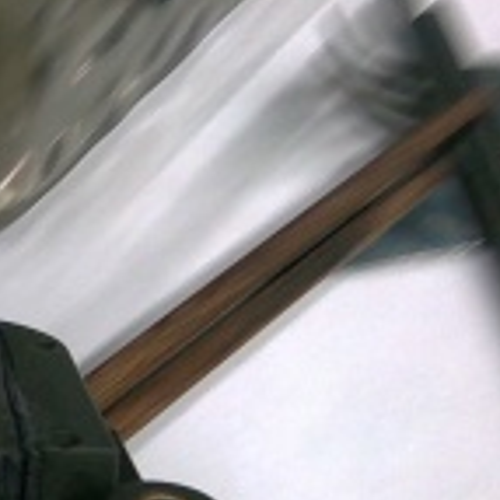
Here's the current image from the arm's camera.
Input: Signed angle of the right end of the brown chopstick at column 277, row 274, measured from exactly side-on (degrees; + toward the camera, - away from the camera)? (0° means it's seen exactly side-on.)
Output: -38
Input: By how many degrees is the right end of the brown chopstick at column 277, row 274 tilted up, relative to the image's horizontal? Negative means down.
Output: 38
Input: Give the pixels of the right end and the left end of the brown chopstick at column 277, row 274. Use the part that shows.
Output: column 494, row 102 and column 101, row 412
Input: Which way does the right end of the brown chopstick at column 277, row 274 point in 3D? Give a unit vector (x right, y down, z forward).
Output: x=0.64, y=-0.52, z=0.57
